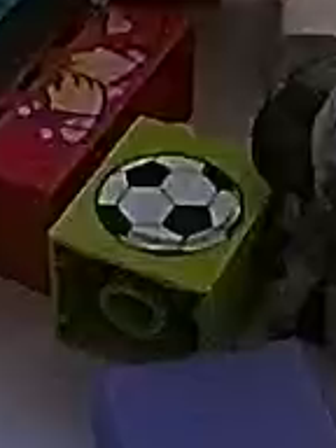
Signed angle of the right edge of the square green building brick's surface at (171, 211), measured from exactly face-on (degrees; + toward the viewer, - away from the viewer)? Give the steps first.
Normal (right, down, forward): x=0.00, y=-0.61, z=-0.79
Result: 0
